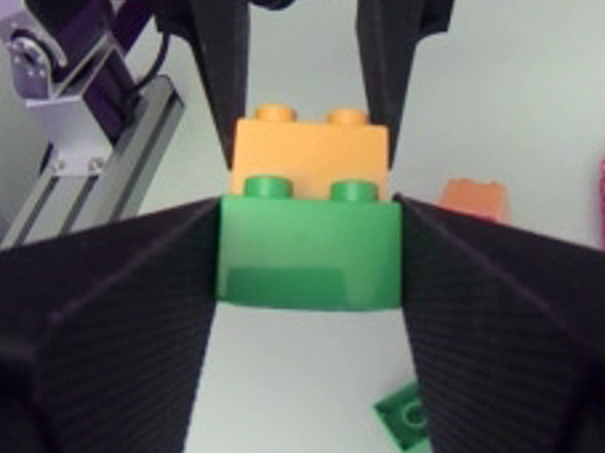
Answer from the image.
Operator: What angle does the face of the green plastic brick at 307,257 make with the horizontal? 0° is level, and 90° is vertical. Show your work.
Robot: Normal (right, down, forward): [0.08, 0.12, -0.99]
Up: [-0.29, -0.61, -0.73]
Result: 51 degrees
